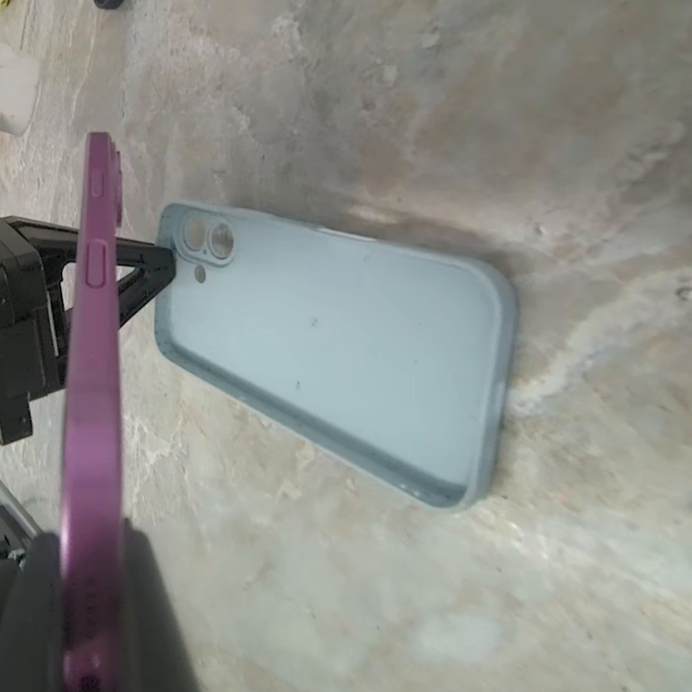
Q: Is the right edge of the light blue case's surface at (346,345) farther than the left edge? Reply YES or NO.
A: NO
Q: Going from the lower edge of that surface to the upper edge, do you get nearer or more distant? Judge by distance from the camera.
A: nearer
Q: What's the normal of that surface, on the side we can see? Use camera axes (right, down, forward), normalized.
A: (-0.64, 0.16, -0.75)
